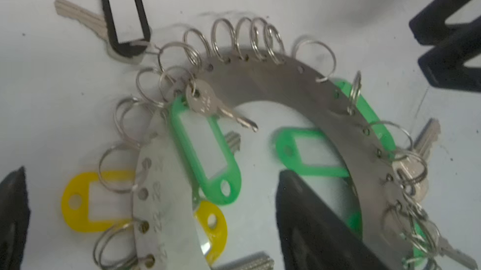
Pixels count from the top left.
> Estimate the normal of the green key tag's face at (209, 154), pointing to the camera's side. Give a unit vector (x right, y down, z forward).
x=0.46, y=-0.22, z=-0.86
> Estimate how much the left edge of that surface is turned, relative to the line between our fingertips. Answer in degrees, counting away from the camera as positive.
-14
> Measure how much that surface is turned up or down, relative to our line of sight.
up by 10 deg
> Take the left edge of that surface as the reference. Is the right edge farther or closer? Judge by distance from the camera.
farther
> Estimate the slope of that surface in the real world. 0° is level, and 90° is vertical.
11 deg
